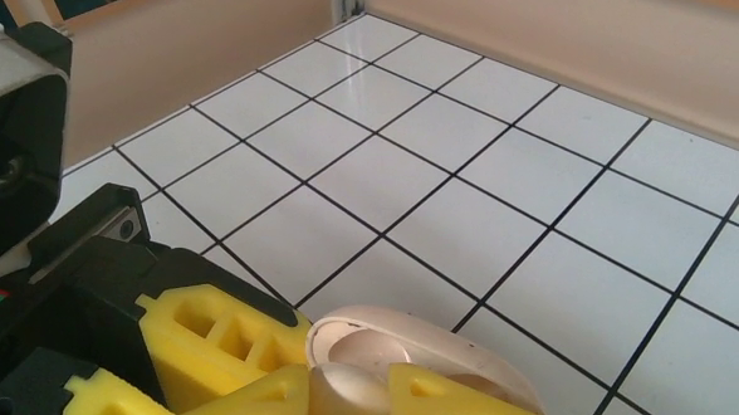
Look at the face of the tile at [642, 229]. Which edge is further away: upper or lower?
upper

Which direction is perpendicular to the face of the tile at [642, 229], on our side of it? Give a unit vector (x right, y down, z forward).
(-0.03, -0.70, -0.72)

